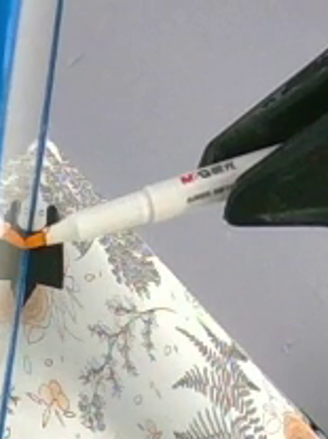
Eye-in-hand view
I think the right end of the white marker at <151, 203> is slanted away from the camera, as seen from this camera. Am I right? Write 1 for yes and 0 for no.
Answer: 1
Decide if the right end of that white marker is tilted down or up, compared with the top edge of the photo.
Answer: up
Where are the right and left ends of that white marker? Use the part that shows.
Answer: <270, 163> and <39, 241>
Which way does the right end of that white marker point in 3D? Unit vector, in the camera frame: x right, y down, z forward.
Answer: (0.94, -0.28, 0.21)
